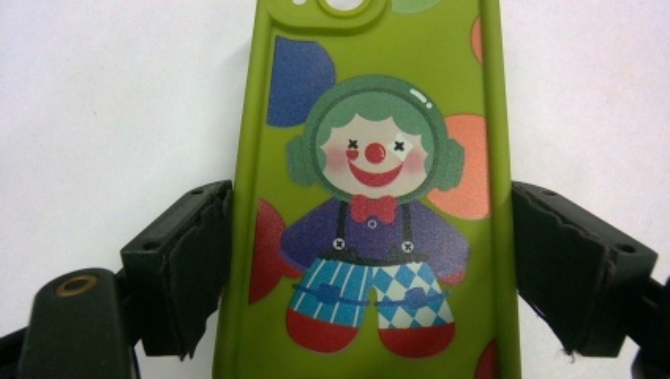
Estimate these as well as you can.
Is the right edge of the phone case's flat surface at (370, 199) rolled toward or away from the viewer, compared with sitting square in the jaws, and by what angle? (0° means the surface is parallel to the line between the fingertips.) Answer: 2 degrees toward.
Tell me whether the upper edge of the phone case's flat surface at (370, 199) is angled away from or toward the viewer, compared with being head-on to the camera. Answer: Away.
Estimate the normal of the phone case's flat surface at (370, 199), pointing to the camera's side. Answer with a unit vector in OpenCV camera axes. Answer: (-0.03, -0.22, -0.97)
